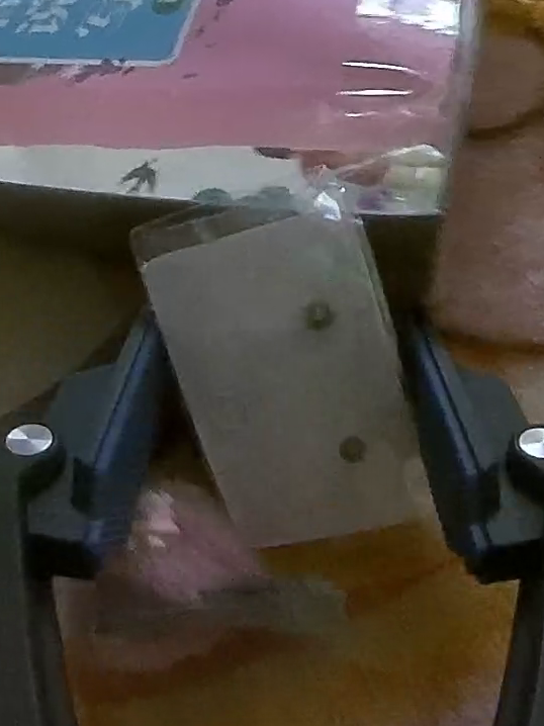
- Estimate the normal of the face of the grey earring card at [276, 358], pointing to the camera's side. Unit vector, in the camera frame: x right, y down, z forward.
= [-0.06, 0.23, -0.97]
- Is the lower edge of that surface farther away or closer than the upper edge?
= farther away
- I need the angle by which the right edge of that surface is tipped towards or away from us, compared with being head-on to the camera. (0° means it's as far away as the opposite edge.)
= towards by 3 degrees
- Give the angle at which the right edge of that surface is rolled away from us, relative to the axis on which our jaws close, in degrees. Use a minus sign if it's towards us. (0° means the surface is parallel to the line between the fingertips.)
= -3
